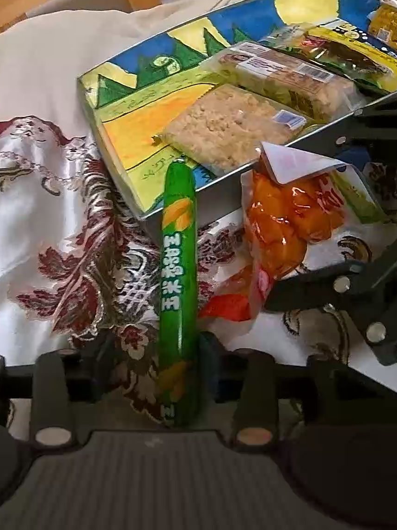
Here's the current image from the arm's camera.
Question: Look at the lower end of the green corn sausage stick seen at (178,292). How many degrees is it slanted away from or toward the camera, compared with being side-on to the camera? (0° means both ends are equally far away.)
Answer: Toward the camera by 15 degrees

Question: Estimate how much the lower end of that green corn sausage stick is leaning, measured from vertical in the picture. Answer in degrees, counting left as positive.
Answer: 1

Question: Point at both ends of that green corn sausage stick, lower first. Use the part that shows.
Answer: (174,426) and (180,158)

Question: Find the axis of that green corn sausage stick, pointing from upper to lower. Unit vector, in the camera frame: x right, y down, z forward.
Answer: x=0.00, y=0.95, z=-0.30

